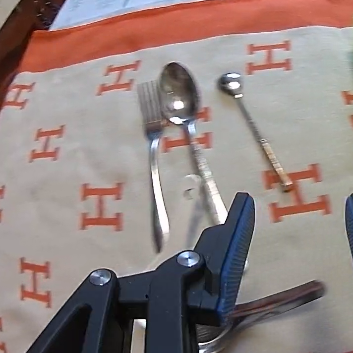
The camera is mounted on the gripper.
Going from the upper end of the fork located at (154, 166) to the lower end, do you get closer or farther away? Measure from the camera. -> Closer
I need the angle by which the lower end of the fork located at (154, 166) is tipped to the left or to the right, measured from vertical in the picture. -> To the right by 4 degrees
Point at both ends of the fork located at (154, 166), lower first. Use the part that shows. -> (165, 251) and (152, 81)
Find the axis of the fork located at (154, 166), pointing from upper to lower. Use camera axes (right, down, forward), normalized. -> (0.10, 0.90, -0.43)
